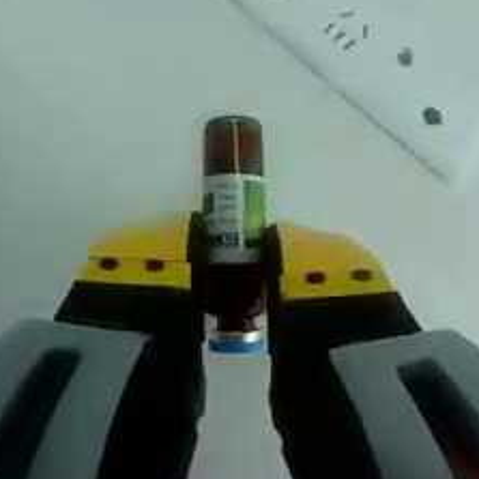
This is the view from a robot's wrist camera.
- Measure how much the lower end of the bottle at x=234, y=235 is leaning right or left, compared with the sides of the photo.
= 0 degrees.
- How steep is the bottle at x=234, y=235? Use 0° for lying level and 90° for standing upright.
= 8 degrees.
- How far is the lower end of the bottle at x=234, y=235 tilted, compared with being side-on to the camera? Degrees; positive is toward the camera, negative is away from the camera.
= 3
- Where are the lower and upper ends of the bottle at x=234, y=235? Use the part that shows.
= x=235, y=351 and x=233, y=117
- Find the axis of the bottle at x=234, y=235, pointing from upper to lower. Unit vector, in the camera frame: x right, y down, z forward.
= [0.01, 1.00, -0.03]
